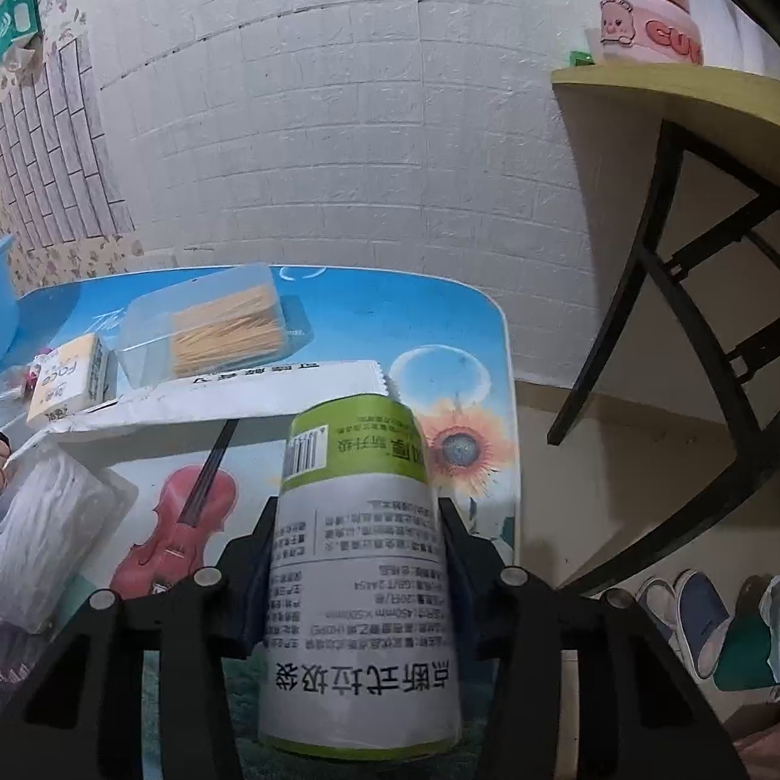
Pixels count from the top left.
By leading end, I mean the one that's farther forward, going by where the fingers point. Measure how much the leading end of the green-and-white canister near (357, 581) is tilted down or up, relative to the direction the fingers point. Up by 34 deg.
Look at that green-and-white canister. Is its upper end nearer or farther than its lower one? Farther.
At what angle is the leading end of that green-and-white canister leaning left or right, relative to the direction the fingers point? Left by 5 deg.
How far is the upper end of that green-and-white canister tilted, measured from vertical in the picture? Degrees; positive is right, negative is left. -4
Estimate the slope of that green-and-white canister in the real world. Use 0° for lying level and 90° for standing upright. 1 deg.
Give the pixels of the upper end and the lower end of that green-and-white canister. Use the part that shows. (345, 395) and (372, 761)
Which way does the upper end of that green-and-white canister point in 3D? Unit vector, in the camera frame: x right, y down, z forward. x=-0.13, y=-0.72, z=0.68
